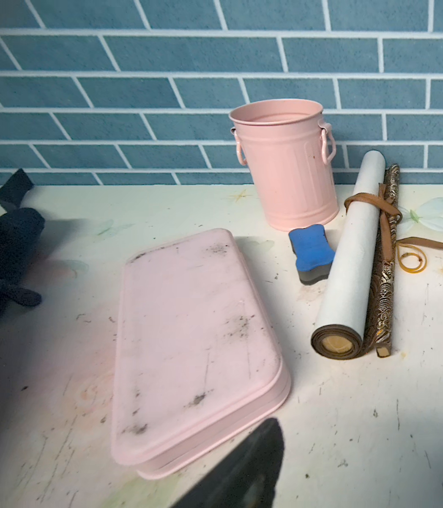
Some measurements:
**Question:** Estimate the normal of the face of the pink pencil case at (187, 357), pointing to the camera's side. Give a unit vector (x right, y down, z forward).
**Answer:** (-0.35, -0.78, -0.52)

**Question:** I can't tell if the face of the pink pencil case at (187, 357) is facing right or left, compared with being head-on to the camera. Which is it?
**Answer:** left

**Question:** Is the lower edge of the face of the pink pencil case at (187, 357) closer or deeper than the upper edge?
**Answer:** closer

